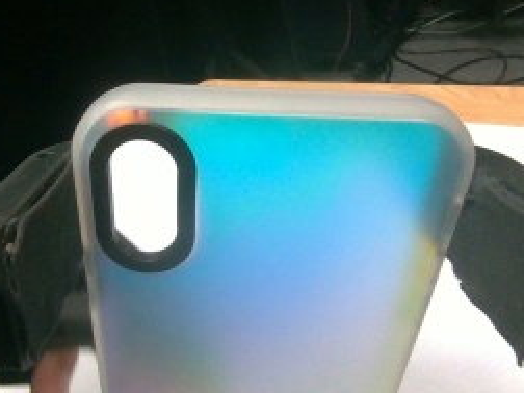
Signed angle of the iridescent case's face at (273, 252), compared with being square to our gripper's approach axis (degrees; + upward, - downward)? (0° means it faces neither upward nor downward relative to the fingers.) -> -3
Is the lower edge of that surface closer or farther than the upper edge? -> farther
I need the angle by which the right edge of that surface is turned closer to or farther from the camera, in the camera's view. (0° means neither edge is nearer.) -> farther from the camera by 8°
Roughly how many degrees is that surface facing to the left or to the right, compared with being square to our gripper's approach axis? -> 0°
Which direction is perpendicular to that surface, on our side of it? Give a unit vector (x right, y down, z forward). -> [0.09, 0.46, -0.88]
